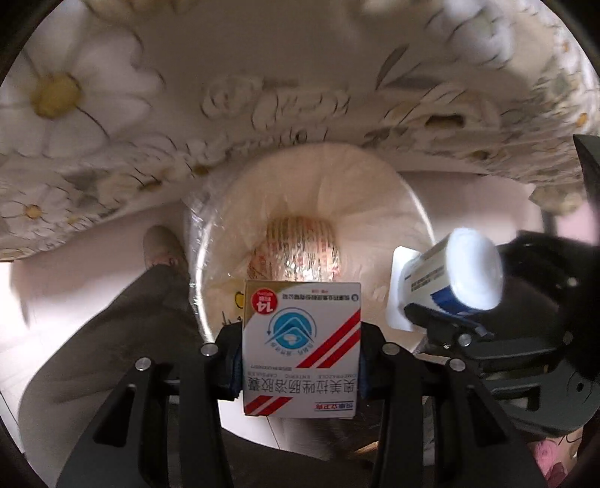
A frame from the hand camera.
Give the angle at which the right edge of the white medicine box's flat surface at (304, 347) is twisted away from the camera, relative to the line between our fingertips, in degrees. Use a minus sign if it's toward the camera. 1
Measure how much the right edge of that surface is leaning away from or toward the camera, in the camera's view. 2 degrees away.
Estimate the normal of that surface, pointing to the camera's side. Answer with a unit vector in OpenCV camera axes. x=0.02, y=-0.31, z=-0.95
